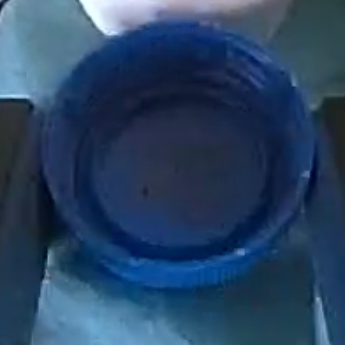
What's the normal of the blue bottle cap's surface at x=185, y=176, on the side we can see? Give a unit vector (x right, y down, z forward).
[0.04, -0.14, -0.99]
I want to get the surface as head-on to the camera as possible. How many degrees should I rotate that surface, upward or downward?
Turn it 8 deg down
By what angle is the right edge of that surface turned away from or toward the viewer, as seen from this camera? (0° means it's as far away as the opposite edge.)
3 deg away
